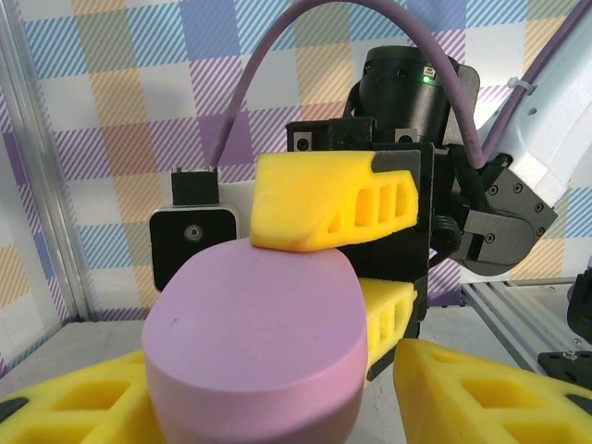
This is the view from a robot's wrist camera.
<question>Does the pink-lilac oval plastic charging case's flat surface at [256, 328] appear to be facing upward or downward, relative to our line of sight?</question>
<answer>upward</answer>
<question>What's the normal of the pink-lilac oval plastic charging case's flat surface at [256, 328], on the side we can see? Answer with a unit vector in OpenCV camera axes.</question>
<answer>x=0.03, y=-0.91, z=-0.41</answer>
